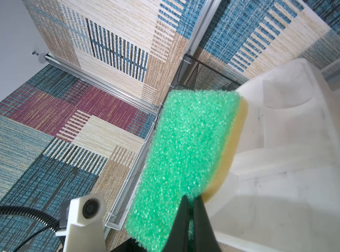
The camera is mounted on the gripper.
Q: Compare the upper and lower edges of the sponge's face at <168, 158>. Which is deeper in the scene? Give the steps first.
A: Normal (right, down, forward): [-0.59, -0.36, -0.72]
Result: upper
